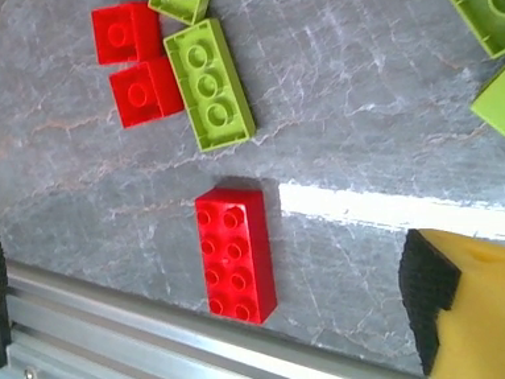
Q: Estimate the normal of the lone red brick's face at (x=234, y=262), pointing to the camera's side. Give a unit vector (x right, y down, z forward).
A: [-0.46, 0.31, -0.84]
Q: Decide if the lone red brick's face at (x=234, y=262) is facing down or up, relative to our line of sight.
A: down
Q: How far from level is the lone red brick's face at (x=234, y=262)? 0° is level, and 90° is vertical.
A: 2°
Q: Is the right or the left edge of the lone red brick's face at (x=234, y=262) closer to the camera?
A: right
